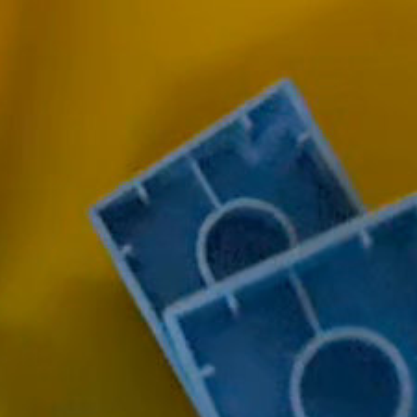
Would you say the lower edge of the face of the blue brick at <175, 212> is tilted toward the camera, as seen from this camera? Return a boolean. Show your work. Normal (right, down, forward): x=-0.02, y=-0.16, z=-0.99
Result: true
